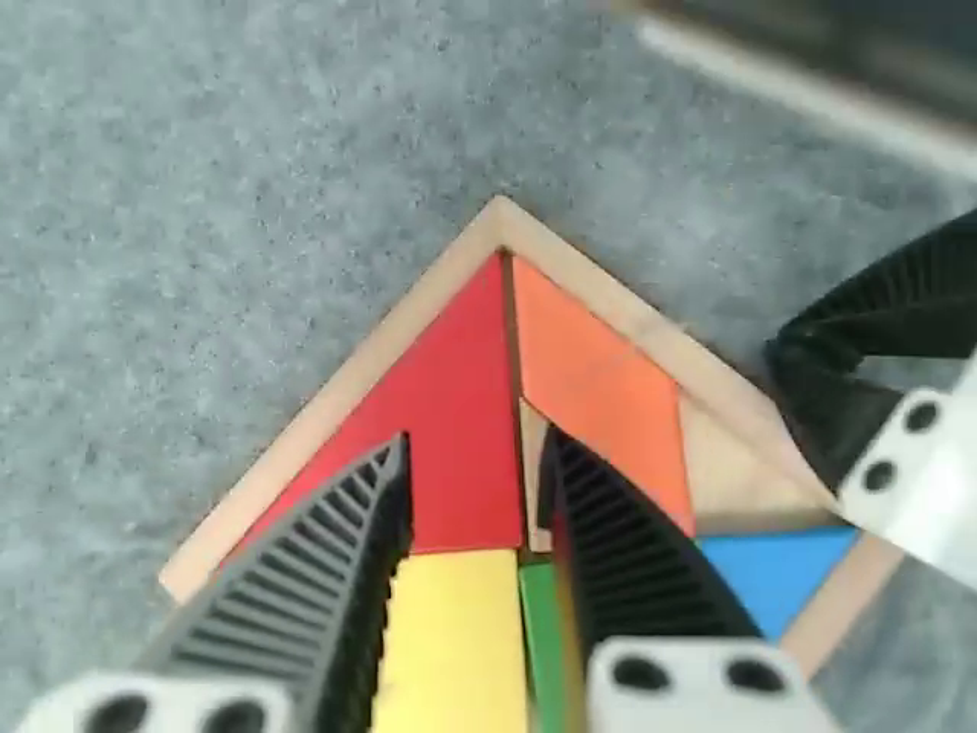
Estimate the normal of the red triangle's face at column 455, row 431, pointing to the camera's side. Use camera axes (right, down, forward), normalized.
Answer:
(-0.11, -0.21, -0.97)
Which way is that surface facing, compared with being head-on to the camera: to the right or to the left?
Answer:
To the left.
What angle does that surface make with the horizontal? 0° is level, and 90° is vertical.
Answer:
2 degrees.
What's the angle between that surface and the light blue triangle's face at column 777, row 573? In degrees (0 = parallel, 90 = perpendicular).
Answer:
3 degrees.
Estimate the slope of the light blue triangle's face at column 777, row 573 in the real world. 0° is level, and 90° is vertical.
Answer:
2 degrees.
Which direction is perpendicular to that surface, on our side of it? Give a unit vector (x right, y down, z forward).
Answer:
(-0.09, -0.16, -0.98)
